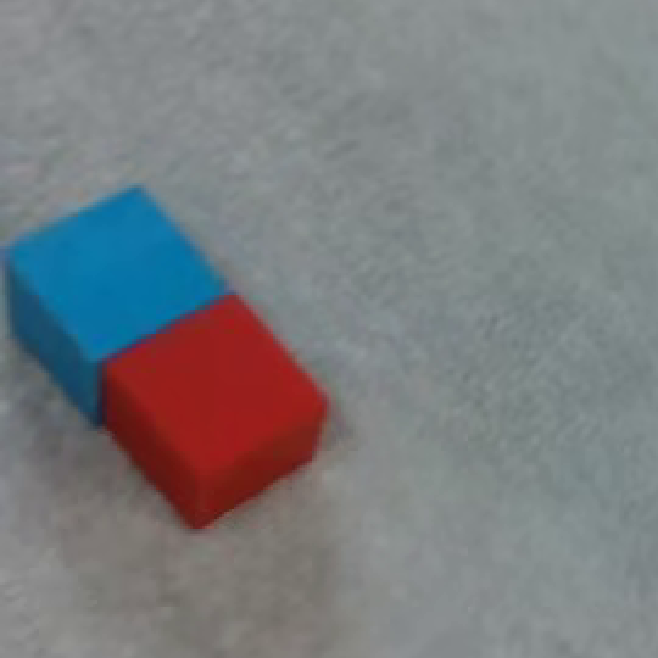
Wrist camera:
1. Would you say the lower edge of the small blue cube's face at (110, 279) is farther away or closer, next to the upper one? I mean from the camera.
Closer
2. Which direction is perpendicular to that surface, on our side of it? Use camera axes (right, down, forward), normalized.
x=0.09, y=-0.47, z=-0.88
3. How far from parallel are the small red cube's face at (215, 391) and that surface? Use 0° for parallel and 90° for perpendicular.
1°
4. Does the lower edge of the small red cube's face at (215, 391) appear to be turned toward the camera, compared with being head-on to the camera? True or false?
True
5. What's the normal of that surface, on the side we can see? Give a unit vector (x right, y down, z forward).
x=0.10, y=-0.45, z=-0.89
